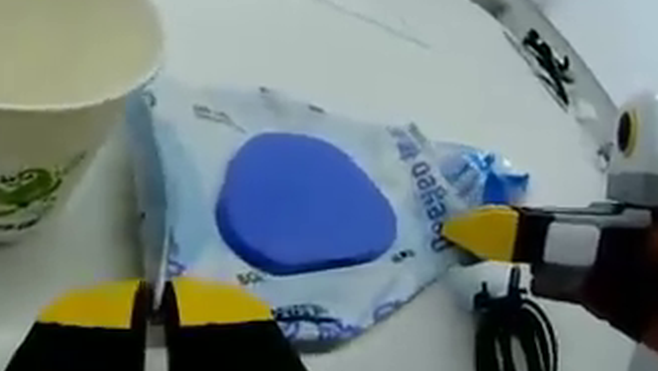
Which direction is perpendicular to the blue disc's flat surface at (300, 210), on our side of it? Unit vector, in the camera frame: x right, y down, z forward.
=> [0.62, -0.51, -0.59]
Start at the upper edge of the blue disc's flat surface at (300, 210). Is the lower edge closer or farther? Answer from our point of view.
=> closer
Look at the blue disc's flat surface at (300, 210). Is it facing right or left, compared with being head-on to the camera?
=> right
